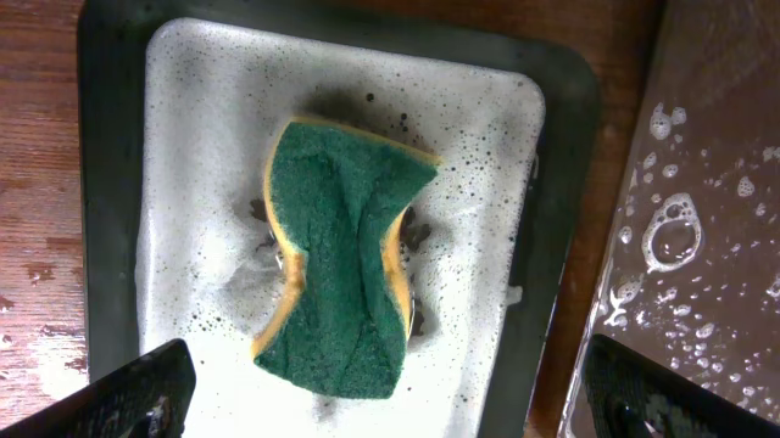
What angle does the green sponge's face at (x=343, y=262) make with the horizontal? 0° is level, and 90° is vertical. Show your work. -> Normal (right, down, forward): x=0.19, y=0.14, z=-0.97
Up: x=0.16, y=0.20, z=-0.97
Result: 4°.
